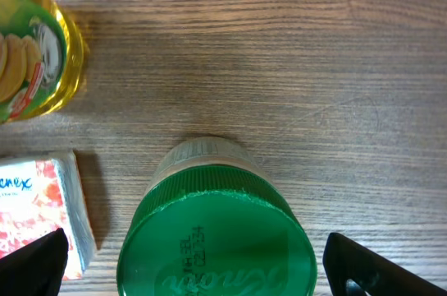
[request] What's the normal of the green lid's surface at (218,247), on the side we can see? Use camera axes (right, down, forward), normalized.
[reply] (0.09, 0.18, -0.98)
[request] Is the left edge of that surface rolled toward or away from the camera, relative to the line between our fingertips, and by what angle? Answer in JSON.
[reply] {"direction": "away", "degrees": 1}
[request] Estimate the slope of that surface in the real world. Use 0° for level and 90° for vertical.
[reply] 3°
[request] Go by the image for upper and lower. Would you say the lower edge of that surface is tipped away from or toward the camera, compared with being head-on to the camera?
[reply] away
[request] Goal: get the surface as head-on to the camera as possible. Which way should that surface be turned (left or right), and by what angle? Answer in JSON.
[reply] {"turn": "left", "degrees": 4}
